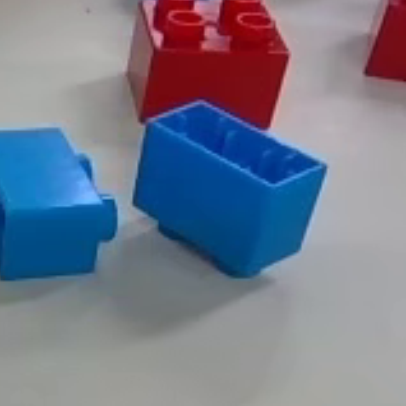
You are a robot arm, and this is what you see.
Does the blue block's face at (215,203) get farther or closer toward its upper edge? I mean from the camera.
Closer

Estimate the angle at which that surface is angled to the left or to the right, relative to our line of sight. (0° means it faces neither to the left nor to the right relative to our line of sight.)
Left by 42°

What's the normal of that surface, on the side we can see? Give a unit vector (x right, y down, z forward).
(-0.64, 0.31, -0.70)

